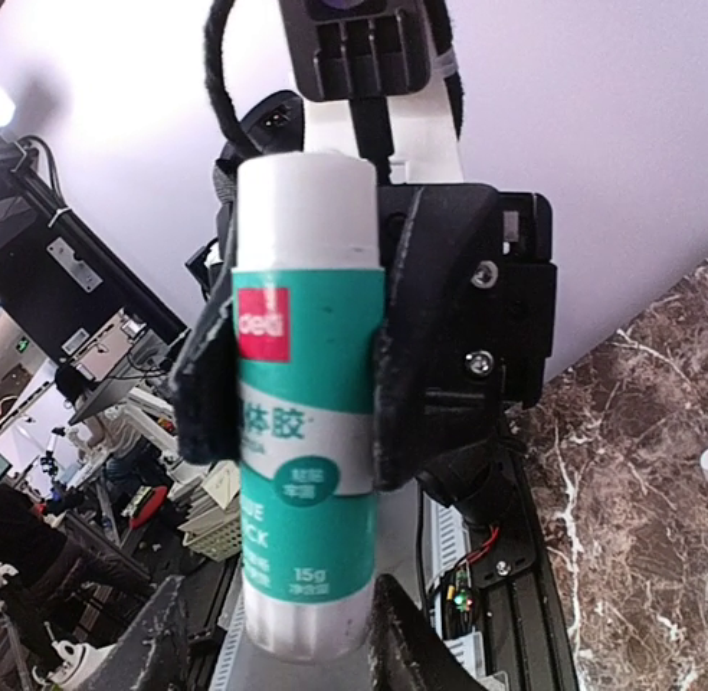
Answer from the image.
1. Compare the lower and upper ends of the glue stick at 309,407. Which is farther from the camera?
Lower.
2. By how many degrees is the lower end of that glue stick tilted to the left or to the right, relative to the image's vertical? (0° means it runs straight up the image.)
Left by 1 degree.
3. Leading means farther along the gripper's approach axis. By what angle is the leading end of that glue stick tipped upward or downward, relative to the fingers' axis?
Up by 72 degrees.
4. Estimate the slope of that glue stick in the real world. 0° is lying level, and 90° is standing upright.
46 degrees.
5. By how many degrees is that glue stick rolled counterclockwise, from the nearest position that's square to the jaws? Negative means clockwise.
-1
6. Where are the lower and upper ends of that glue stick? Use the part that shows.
302,662 and 310,153
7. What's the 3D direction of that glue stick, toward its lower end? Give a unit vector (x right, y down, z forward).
[-0.02, 0.99, 0.13]
